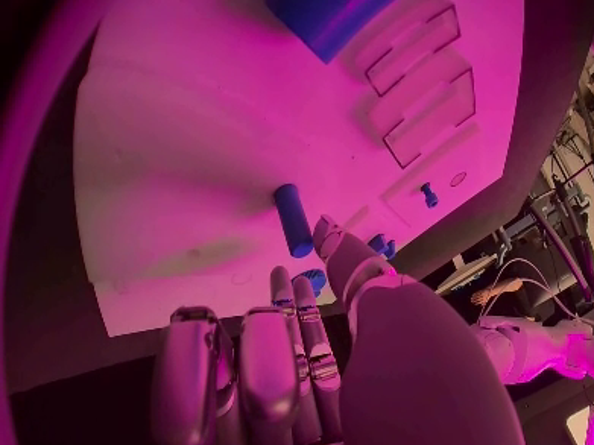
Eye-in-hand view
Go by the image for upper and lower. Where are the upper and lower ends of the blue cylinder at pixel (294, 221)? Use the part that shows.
(283, 185) and (305, 255)
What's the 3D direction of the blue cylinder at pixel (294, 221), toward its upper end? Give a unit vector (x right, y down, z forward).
[-0.28, -0.72, 0.64]
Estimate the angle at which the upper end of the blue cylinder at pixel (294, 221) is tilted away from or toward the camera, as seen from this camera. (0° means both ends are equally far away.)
away by 41 degrees
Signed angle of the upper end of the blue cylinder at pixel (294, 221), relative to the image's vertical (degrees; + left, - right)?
17
